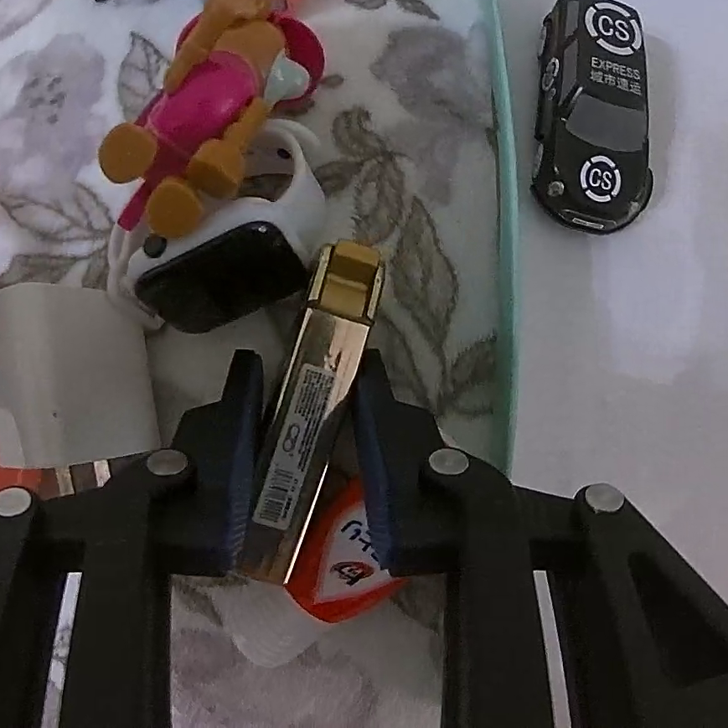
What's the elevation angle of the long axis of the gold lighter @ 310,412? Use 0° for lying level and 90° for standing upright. 4 deg
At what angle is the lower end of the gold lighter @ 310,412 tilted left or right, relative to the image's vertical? 16 deg left
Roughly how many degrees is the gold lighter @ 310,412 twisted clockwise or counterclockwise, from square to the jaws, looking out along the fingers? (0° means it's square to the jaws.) 19 deg clockwise
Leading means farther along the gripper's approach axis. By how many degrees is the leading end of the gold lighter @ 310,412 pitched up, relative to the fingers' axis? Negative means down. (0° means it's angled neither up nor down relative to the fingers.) 55
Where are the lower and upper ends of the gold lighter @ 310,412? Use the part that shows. 259,579 and 357,242
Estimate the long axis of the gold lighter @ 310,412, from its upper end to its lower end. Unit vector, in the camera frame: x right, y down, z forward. x=-0.25, y=0.96, z=-0.12
